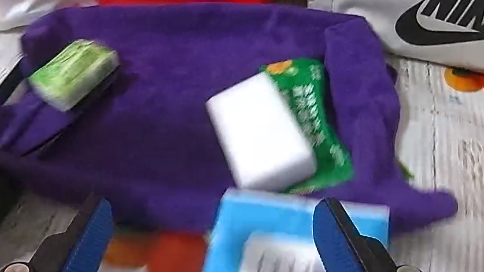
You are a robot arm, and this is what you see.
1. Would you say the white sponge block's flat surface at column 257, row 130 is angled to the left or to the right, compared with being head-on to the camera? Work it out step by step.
Normal (right, down, forward): (-0.34, -0.47, -0.82)
Result: left
